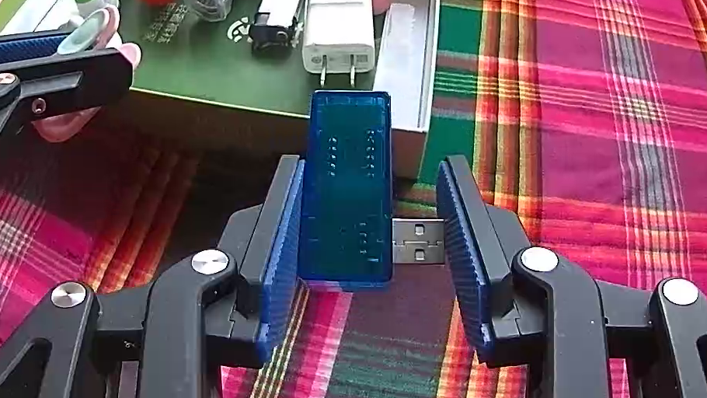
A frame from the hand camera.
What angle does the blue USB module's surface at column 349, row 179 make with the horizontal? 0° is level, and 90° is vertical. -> 11°
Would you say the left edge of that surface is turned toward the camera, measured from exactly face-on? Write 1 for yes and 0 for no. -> 0
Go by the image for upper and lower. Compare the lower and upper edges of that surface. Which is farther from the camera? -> Upper
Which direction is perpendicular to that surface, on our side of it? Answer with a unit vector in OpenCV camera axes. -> x=-0.13, y=-0.29, z=-0.95
